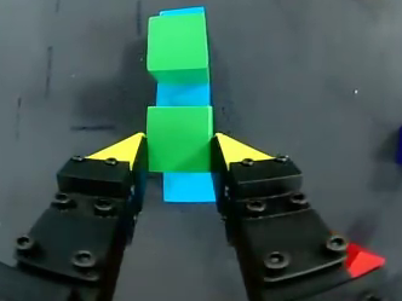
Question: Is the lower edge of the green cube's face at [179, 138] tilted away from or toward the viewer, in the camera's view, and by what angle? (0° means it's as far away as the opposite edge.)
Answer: away by 4 degrees

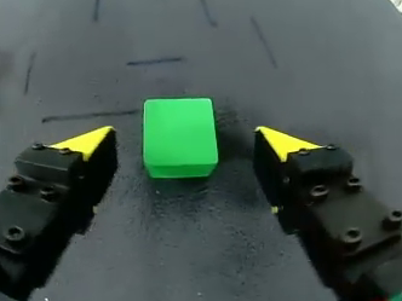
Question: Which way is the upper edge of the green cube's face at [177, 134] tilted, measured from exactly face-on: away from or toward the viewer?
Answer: away

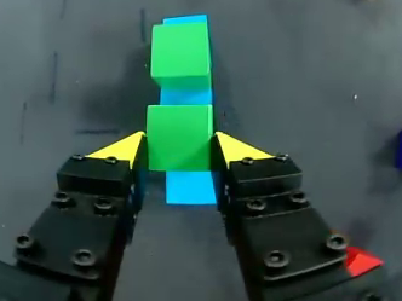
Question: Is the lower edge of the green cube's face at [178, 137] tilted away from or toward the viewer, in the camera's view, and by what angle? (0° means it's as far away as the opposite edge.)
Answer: toward by 4 degrees

